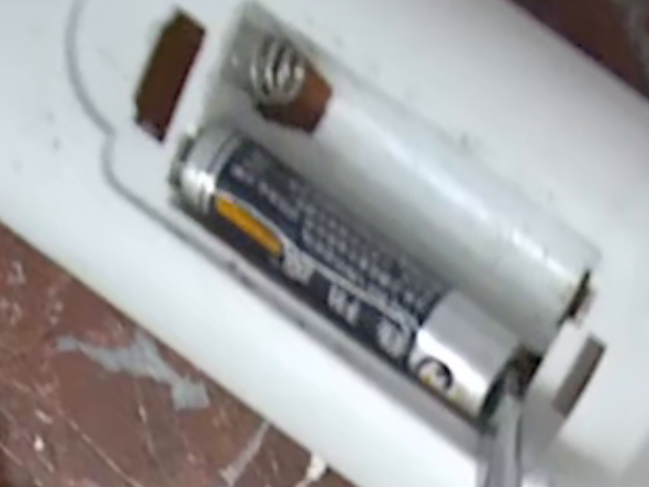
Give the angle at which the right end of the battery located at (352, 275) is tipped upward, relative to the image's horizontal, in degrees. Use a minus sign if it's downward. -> -36
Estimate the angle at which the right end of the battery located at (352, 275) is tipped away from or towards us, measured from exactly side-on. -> Towards us by 25 degrees
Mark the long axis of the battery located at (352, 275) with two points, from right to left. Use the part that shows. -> (509, 389) and (183, 151)
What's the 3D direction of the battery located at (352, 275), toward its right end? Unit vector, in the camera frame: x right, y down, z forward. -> (0.77, 0.47, -0.43)
